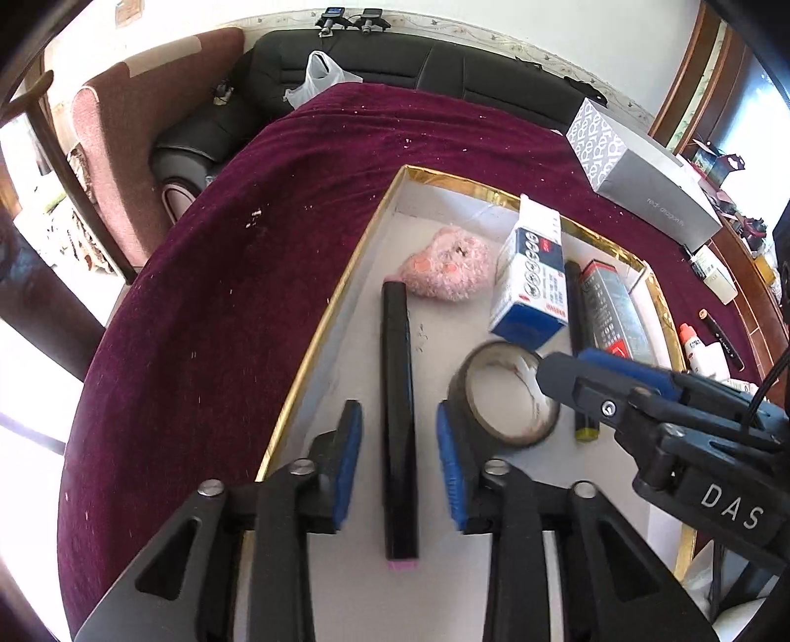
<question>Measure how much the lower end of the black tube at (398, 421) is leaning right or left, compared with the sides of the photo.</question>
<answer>right by 2 degrees</answer>
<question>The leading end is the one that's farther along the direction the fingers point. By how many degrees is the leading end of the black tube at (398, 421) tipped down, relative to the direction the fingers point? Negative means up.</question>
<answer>-45</answer>
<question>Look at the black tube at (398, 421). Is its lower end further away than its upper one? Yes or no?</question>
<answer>no</answer>
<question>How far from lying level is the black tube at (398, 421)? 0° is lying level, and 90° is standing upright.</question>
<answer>1 degree</answer>
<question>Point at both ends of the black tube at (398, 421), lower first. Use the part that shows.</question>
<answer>(402, 560) and (393, 281)</answer>
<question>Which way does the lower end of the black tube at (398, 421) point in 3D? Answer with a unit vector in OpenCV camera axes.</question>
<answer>[0.03, 0.85, -0.53]</answer>
